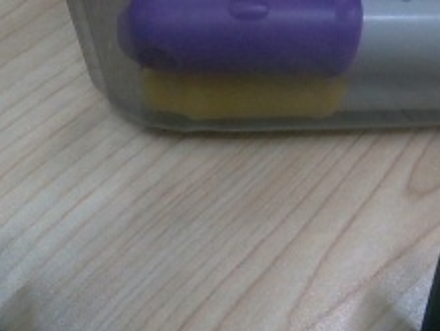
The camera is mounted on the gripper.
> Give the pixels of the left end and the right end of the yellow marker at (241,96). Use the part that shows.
(144,94) and (344,98)
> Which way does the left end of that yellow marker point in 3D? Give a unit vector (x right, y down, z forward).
[-0.99, -0.03, -0.14]
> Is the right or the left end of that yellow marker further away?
The right end.
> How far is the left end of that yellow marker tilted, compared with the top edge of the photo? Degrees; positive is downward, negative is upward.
-1
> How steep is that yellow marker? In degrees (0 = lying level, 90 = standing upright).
1 degree.
